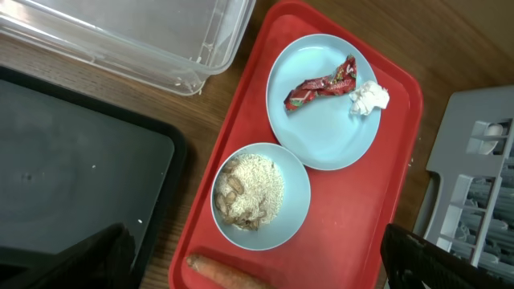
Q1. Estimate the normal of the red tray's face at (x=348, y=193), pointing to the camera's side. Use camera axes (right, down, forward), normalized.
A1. [0.36, -0.01, -0.93]

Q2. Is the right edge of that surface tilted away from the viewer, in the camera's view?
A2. Yes

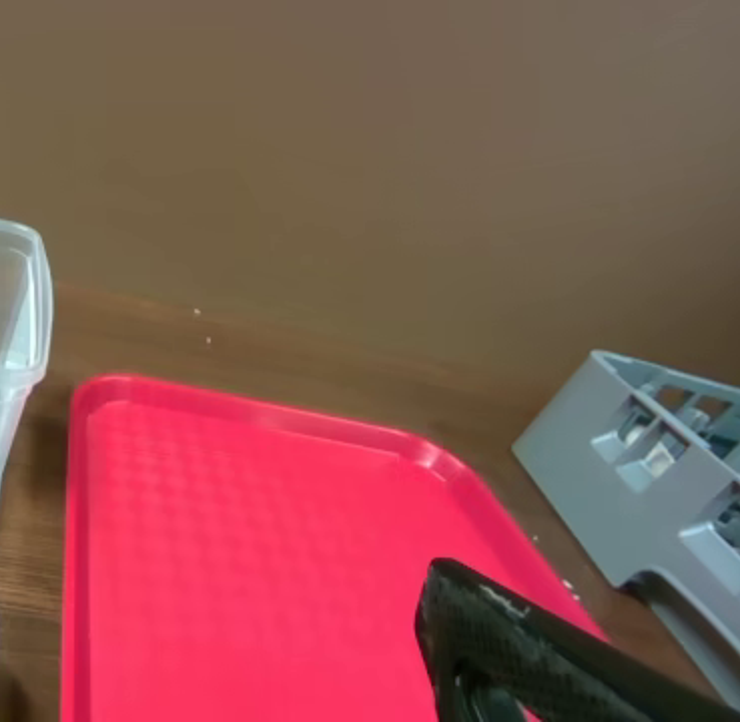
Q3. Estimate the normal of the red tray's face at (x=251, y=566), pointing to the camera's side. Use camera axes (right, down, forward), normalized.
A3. [0.41, -0.84, -0.36]

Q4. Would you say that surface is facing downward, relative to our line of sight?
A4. No

